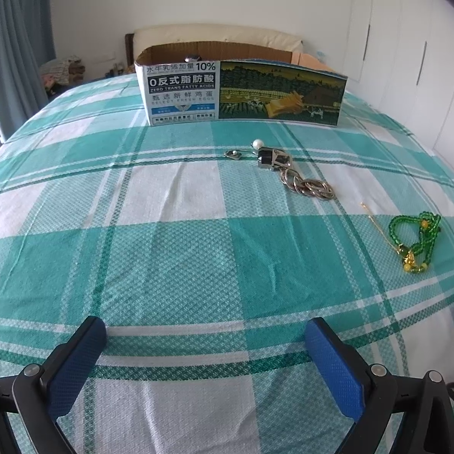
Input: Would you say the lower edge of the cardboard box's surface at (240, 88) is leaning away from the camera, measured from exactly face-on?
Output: Yes.
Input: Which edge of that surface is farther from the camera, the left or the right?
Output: Right.
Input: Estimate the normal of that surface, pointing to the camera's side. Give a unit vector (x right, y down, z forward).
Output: [0.21, 0.75, -0.63]
